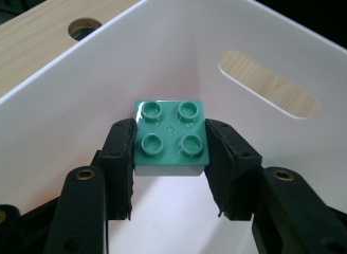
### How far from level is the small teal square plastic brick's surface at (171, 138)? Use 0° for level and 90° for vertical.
10 degrees.

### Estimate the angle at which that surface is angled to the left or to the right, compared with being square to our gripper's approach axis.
Left by 2 degrees.

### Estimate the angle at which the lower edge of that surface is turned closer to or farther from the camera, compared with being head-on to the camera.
Closer by 19 degrees.

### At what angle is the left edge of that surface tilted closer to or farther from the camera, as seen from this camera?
Closer by 3 degrees.

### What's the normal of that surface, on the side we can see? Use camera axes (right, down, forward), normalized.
x=0.06, y=-0.37, z=-0.93

